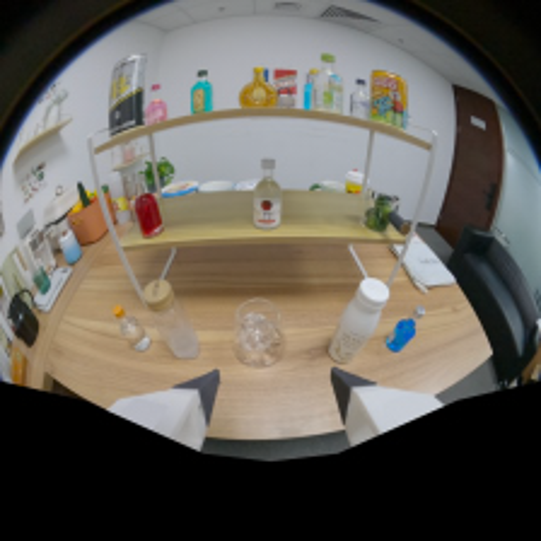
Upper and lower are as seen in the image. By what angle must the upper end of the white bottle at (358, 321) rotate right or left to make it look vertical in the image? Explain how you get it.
Ends: upper (379, 281); lower (335, 360)
Result: Turn it left by 29°

